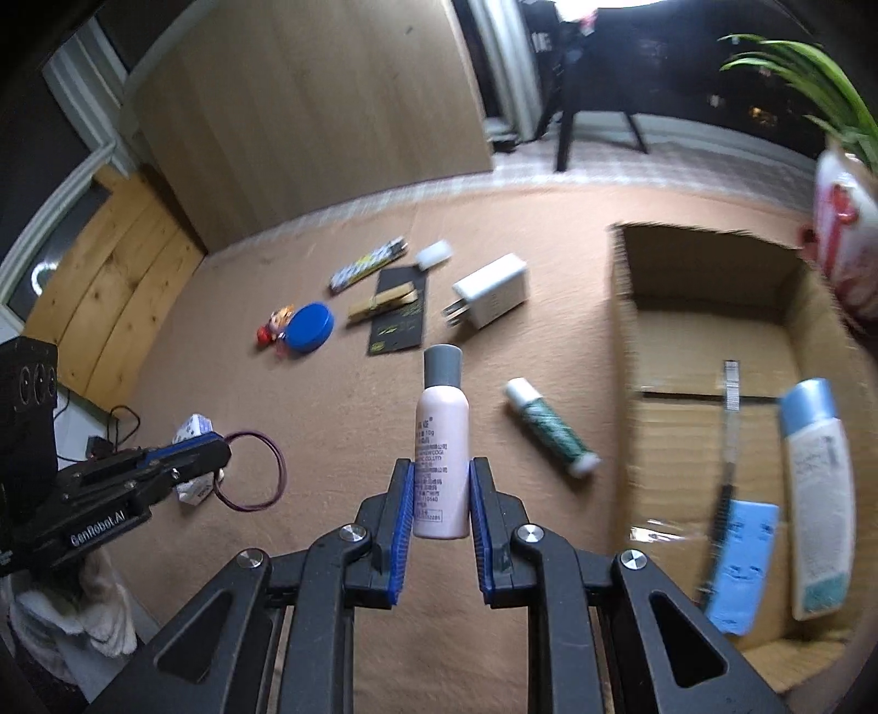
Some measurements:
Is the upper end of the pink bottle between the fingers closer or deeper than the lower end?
deeper
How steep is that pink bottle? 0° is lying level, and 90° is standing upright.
2°
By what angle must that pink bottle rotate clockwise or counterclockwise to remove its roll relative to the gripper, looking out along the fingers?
turn it 1° counterclockwise
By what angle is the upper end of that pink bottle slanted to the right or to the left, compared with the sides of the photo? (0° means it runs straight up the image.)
1° to the right
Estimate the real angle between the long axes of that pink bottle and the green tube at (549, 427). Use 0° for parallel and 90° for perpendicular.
35°
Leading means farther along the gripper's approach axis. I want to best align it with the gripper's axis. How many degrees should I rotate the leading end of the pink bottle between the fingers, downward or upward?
turn it 49° downward
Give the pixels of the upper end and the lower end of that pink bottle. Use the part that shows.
(442, 344) and (439, 539)
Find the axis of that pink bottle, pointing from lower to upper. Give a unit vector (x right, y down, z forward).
(0.02, -0.86, 0.50)
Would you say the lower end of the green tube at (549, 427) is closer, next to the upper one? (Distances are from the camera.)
yes
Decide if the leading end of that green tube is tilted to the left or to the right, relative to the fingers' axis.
to the left
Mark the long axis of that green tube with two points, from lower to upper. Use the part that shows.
(590, 474) and (507, 382)
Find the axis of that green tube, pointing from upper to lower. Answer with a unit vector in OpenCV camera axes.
(0.52, 0.62, -0.59)
